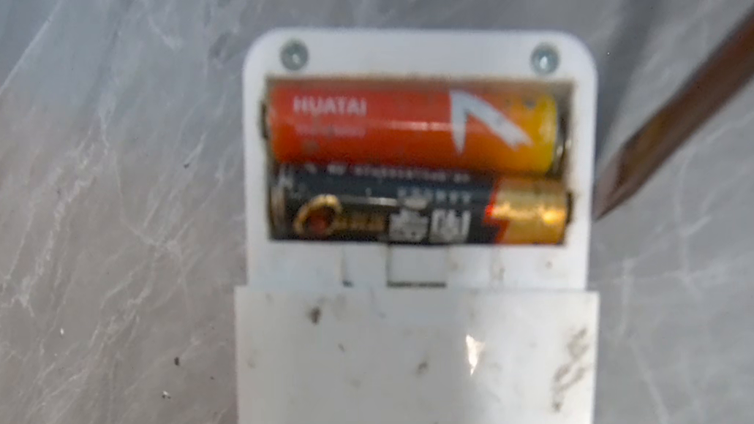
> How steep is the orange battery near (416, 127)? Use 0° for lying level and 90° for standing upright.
28 degrees.
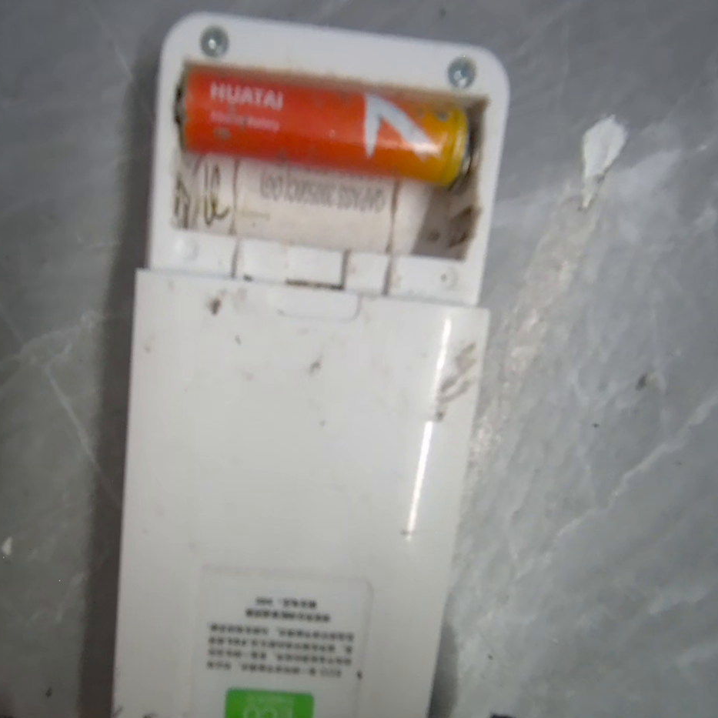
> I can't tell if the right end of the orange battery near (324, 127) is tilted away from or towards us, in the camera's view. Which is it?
Away.
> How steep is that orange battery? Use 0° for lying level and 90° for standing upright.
4 degrees.
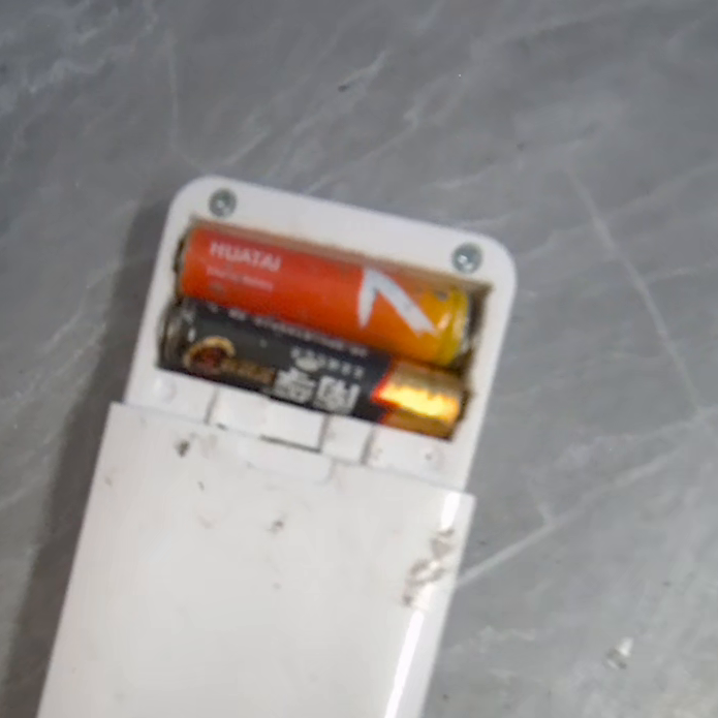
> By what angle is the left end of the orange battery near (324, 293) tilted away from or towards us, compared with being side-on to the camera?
0 degrees.
